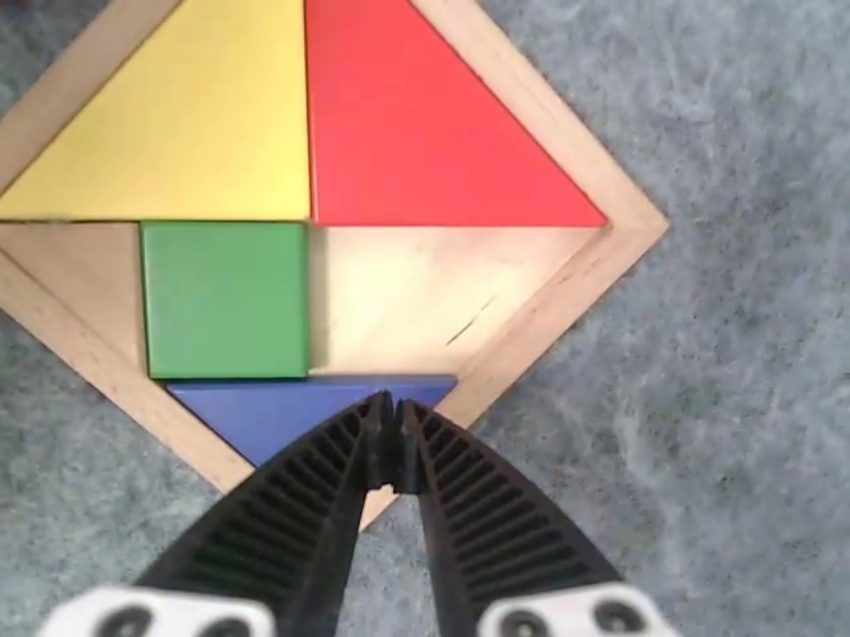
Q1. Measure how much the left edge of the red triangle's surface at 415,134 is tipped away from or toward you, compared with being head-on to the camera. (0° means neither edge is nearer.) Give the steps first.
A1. Normal (right, down, forward): x=0.06, y=0.15, z=-0.99
Result: 3 degrees toward me

